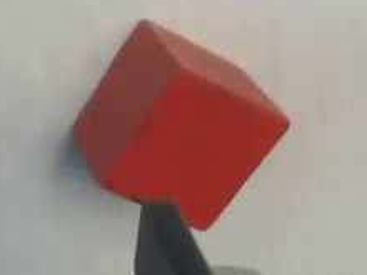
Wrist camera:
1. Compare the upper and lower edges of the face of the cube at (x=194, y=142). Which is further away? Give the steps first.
Normal (right, down, forward): (0.29, 0.43, -0.86)
Result: the lower edge
